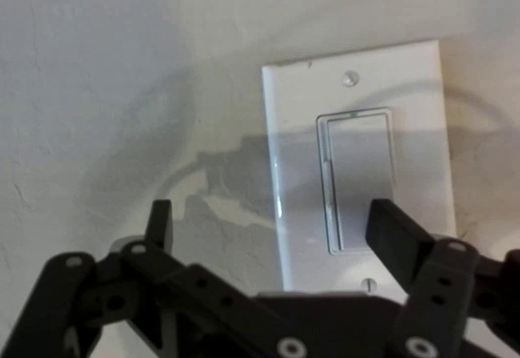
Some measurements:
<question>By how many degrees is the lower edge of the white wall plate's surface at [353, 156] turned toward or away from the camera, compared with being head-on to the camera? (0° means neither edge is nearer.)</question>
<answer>toward by 3°</answer>
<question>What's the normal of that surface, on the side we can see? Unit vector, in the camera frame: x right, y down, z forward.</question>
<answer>x=-0.05, y=0.00, z=-1.00</answer>
